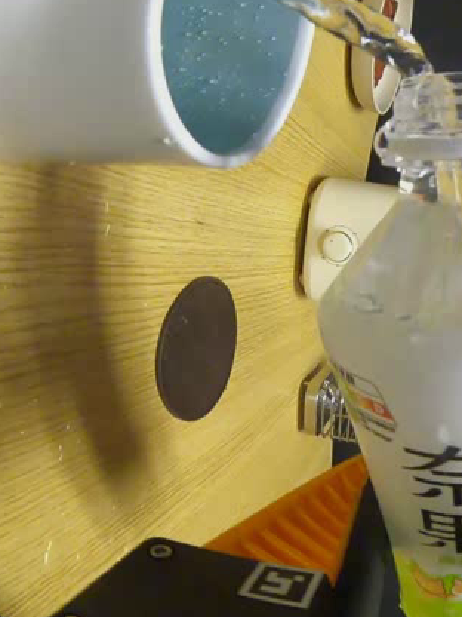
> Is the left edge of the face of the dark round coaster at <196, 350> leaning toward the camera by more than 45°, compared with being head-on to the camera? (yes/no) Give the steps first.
Normal (right, down, forward): x=0.88, y=0.11, z=-0.46
Result: Yes.
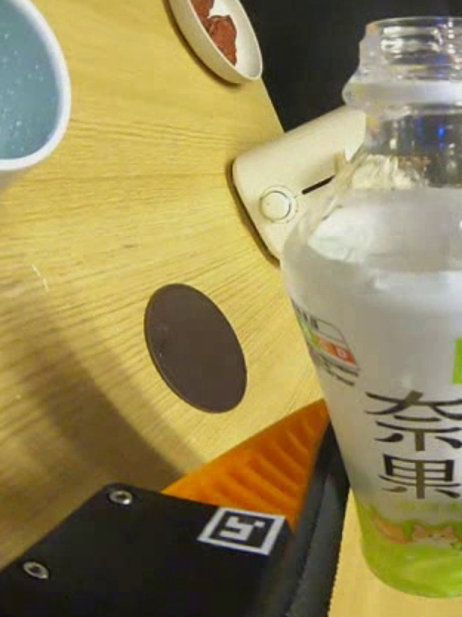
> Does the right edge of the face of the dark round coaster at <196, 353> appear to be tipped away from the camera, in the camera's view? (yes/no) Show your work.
Normal (right, down, forward): x=0.73, y=-0.38, z=-0.58
Result: Yes.
